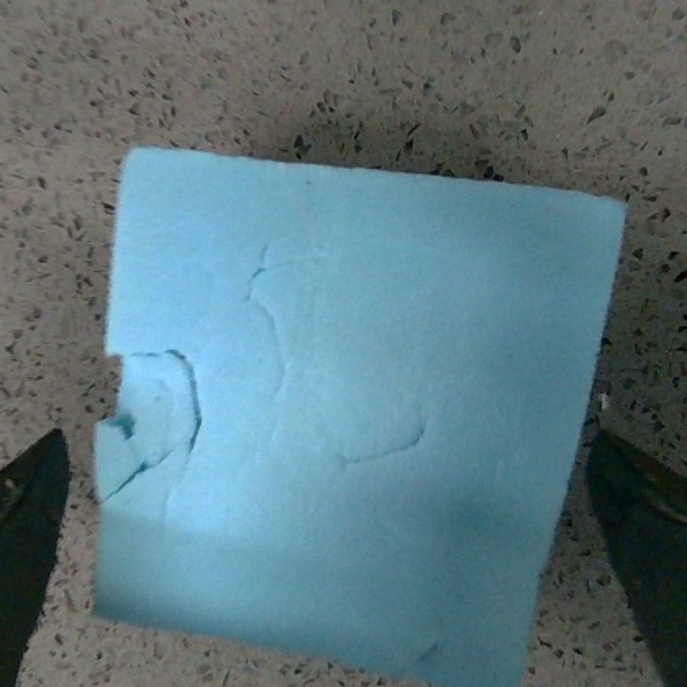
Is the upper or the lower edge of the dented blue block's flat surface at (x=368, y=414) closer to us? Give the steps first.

Normal (right, down, forward): [-0.05, 0.14, -0.99]
Result: the upper edge

